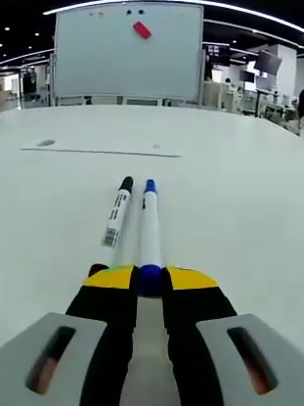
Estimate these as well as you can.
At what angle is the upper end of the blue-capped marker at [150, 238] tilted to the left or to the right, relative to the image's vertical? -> 0°
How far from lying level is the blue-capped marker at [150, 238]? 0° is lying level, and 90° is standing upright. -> 1°
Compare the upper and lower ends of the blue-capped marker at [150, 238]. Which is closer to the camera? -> Lower
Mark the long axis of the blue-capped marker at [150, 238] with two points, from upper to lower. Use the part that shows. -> [149, 179] and [150, 296]
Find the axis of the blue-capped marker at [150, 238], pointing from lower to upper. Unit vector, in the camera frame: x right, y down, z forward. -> (-0.02, -0.53, 0.85)
